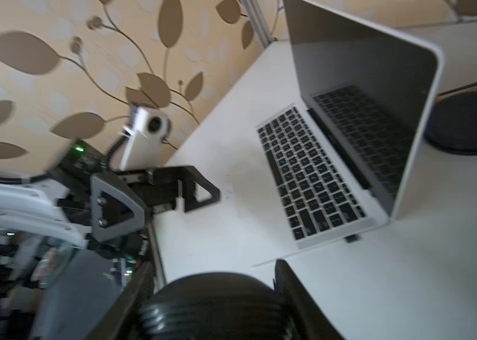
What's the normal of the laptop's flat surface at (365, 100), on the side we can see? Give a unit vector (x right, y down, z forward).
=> (-0.90, 0.40, 0.19)
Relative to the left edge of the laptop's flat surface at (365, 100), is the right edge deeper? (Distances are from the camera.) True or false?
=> false
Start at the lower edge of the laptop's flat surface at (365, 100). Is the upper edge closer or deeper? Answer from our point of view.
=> closer
